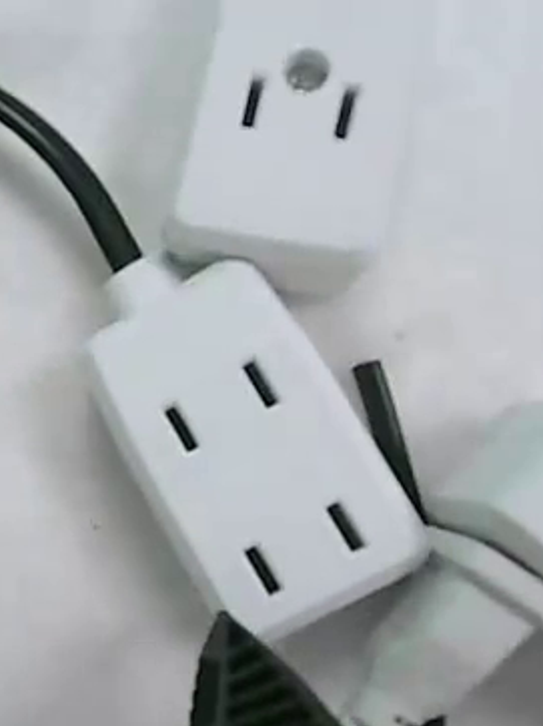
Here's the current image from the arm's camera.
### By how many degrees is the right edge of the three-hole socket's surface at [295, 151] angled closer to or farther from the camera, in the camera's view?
farther from the camera by 8 deg

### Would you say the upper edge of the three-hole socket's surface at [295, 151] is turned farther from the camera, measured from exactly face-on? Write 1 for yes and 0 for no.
1

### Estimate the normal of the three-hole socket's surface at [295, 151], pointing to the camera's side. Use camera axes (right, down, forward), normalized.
[0.12, -0.11, -0.99]

